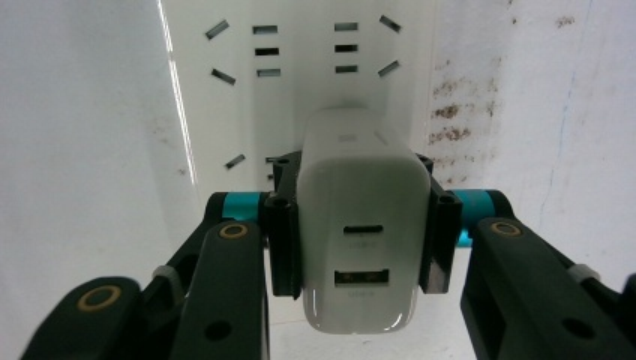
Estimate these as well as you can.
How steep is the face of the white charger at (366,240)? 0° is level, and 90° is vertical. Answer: 6°
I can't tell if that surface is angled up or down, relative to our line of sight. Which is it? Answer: down
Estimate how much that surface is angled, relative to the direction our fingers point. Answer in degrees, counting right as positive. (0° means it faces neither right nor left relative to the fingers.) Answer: 1
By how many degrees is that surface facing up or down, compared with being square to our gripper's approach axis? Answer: 3° down
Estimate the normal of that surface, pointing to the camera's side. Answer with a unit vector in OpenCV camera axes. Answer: [0.03, 0.34, -0.94]
